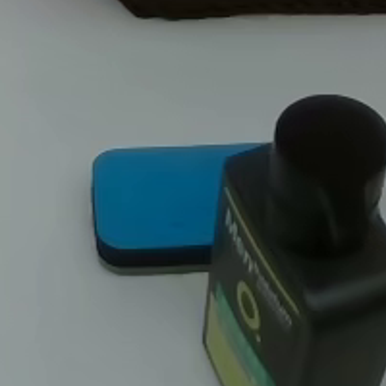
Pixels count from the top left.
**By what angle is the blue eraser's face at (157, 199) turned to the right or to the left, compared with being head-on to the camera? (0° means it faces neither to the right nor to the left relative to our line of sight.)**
4° to the right

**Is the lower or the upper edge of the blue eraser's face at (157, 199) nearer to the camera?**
The lower edge

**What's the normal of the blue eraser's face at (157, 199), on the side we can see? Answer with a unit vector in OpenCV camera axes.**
x=0.09, y=-0.57, z=-0.82

